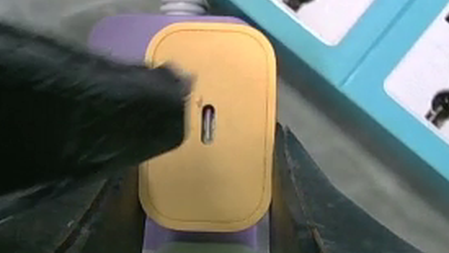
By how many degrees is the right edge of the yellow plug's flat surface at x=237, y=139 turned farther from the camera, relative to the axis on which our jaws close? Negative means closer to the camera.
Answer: 0
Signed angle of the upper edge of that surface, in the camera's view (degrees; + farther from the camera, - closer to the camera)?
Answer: 0
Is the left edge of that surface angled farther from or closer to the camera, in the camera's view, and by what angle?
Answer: 0 deg
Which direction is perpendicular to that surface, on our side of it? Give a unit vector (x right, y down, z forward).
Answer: (-0.02, -0.01, -1.00)
